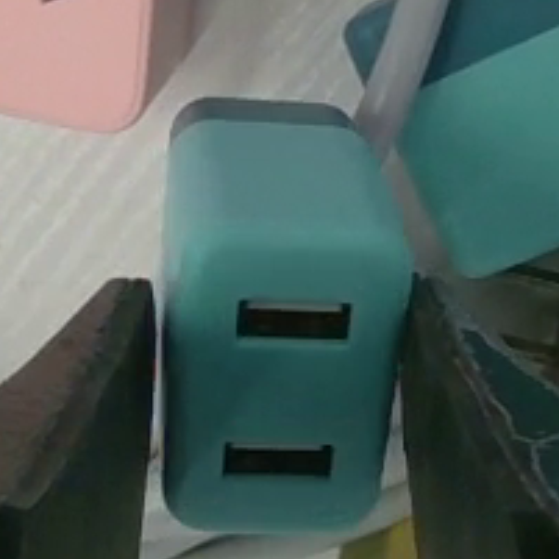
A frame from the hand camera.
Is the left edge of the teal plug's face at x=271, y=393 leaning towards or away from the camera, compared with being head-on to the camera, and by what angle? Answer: Towards by 1°.
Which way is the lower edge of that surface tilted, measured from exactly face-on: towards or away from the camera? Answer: Away.
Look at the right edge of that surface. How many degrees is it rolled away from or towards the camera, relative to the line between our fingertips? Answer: Away by 2°.
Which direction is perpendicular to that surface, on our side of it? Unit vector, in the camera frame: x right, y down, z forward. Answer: [0.03, 0.45, -0.89]
